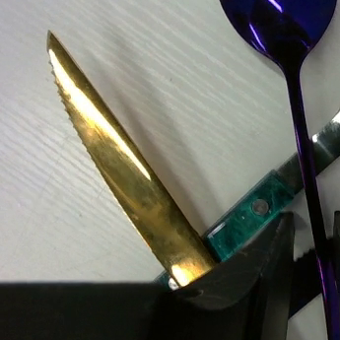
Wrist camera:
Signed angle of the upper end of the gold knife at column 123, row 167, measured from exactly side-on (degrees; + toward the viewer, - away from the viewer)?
-5

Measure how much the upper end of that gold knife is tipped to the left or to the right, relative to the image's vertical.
33 degrees left.

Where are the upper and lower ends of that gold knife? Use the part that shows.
column 40, row 36 and column 196, row 279

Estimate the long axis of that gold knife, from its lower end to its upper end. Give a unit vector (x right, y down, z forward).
(-0.51, -0.86, 0.03)

